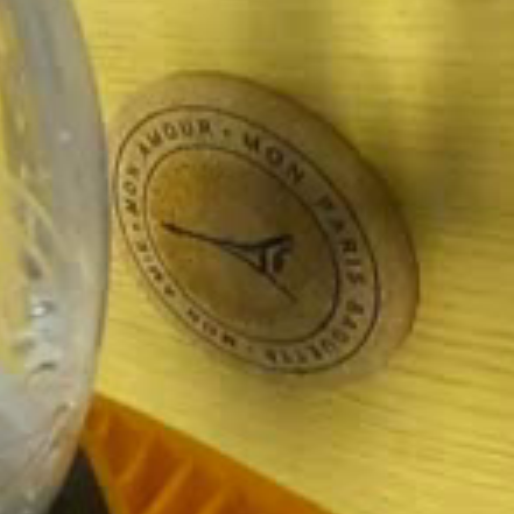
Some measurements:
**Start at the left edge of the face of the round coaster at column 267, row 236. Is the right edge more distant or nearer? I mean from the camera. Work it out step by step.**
Normal (right, down, forward): [-0.64, 0.52, -0.56]
Result: nearer

